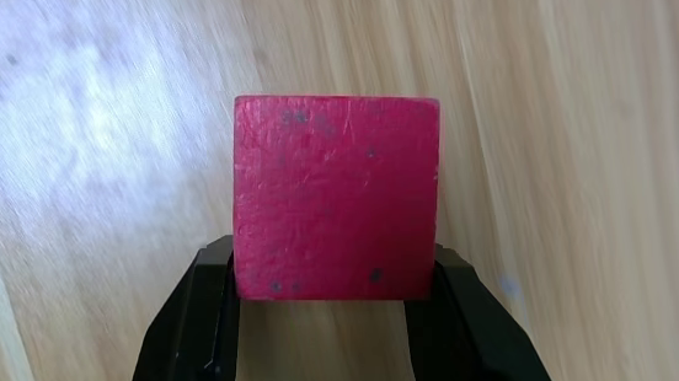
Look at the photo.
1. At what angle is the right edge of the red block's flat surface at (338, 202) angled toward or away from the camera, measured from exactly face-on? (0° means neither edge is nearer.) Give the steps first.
Normal (right, down, forward): x=0.13, y=0.03, z=-0.99
Result: 7 deg away
